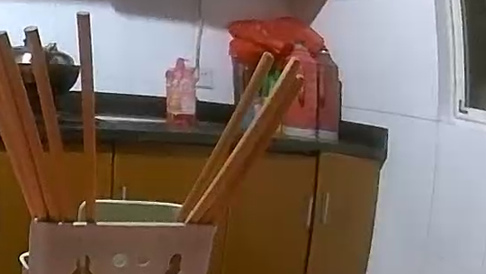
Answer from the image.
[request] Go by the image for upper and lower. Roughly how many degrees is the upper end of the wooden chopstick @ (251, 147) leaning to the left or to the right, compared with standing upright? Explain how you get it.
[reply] Ends: upper (302, 64); lower (194, 228)
Axis, lower to upper (right, down, forward): (0.58, -0.81, -0.10)
Up: (0.10, -0.99, -0.03)
Result: To the right by 30°
